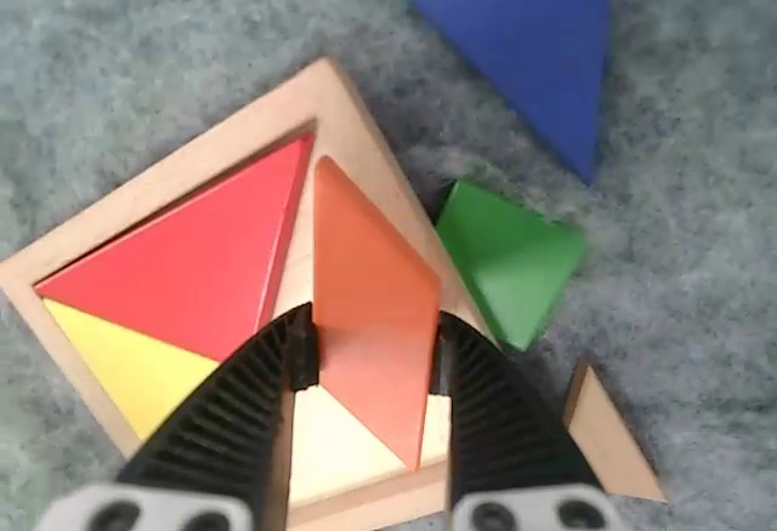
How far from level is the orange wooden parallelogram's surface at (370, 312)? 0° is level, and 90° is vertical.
15°
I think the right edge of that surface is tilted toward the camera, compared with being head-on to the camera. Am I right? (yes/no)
Yes
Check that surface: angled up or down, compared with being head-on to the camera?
Down
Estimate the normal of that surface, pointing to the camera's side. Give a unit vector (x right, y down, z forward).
x=-0.32, y=0.53, z=-0.78
